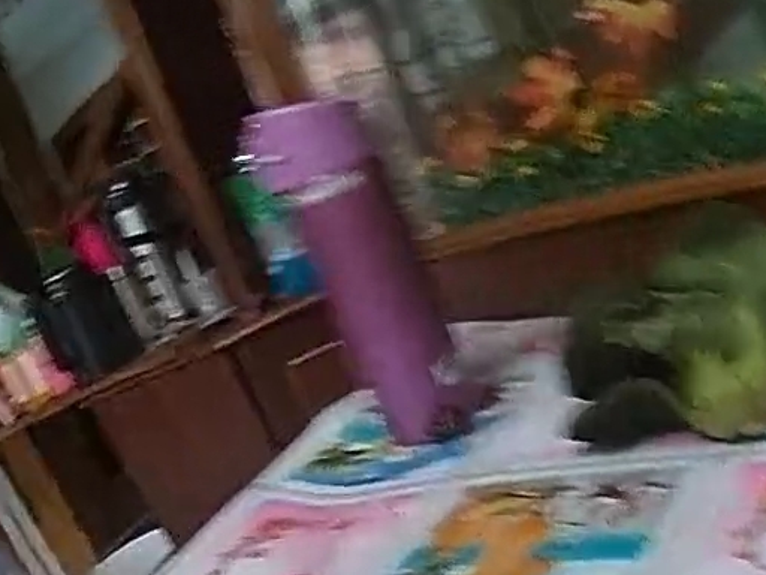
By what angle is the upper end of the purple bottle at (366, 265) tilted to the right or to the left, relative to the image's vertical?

23° left

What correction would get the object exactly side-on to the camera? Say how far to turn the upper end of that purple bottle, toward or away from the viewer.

turn it 7° away from the viewer

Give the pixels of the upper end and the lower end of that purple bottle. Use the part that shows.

(293, 96) and (441, 438)

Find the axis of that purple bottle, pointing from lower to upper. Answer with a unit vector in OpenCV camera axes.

[-0.39, -0.91, -0.15]

